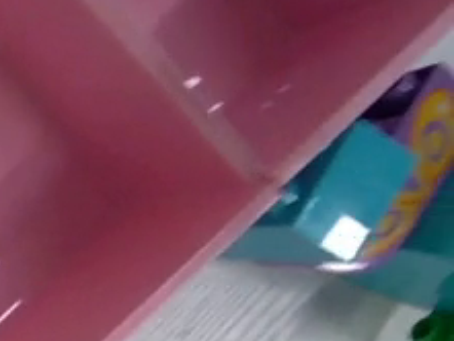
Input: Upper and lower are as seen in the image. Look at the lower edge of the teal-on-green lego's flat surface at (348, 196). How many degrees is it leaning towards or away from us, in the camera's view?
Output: 2 degrees away.
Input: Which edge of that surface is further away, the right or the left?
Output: Right.
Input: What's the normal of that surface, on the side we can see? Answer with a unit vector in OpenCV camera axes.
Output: [0.49, 0.00, -0.87]
